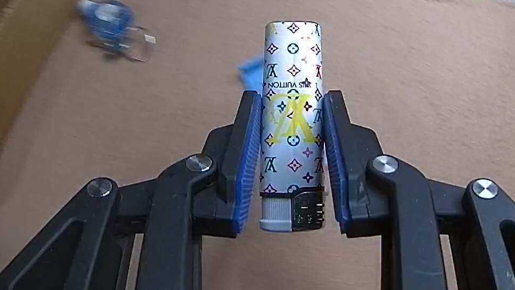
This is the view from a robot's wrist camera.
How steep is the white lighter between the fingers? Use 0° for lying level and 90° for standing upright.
1 degree.
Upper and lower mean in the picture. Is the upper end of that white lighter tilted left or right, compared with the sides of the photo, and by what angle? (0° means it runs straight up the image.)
Right by 1 degree.
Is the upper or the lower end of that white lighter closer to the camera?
The lower end.
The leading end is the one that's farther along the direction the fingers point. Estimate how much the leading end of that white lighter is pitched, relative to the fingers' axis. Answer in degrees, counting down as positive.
-41
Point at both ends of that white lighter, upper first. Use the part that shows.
(294, 21) and (290, 231)
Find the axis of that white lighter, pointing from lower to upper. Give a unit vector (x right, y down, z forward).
(0.06, -0.98, 0.20)
